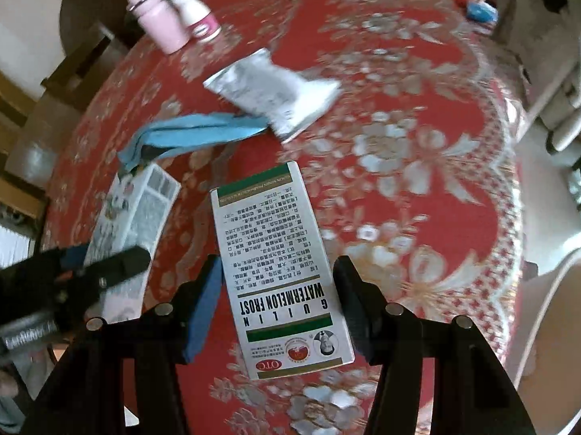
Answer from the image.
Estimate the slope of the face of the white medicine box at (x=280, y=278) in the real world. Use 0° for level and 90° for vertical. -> 5 degrees
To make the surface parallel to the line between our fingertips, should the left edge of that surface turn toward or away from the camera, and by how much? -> turn it 15 degrees toward the camera
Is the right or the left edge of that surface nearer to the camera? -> right
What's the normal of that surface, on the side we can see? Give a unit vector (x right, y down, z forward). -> (-0.19, -0.29, -0.94)
